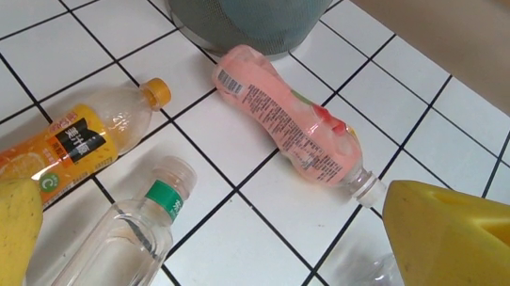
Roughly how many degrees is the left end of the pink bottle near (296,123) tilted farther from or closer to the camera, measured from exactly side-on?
farther by 2°
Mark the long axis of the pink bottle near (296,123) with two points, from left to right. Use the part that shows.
(223,56) and (378,201)
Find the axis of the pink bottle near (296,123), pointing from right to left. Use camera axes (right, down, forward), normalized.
[-0.71, -0.70, 0.08]
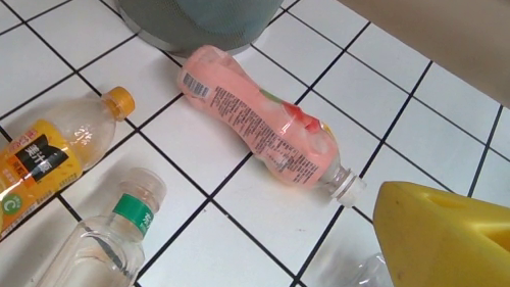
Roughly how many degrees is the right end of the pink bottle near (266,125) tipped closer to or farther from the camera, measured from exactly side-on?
closer by 5°
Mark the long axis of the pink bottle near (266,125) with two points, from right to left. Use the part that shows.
(358,197) and (185,62)
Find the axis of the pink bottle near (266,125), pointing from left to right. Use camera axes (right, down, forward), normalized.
[0.78, 0.62, -0.07]
